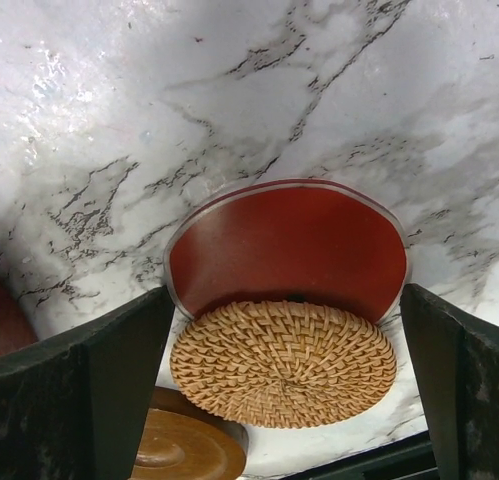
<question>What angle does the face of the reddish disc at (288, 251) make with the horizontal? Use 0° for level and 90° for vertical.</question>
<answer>2°.</answer>
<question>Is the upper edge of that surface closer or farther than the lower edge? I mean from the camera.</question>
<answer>Closer.</answer>
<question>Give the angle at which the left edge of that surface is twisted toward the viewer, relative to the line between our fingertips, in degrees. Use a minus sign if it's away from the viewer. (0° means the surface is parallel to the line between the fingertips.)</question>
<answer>0</answer>
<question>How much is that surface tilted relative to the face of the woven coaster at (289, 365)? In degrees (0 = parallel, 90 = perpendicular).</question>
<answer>5°.</answer>
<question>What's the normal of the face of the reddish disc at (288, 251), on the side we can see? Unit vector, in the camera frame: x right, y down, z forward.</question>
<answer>x=-0.10, y=0.58, z=-0.81</answer>
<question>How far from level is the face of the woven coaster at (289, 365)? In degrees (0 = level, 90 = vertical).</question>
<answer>3°.</answer>
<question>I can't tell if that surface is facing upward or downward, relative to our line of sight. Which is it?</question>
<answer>Down.</answer>
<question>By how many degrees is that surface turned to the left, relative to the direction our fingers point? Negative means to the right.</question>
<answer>-1</answer>
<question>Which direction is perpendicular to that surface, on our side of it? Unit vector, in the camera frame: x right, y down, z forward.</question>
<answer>x=-0.08, y=0.64, z=-0.76</answer>
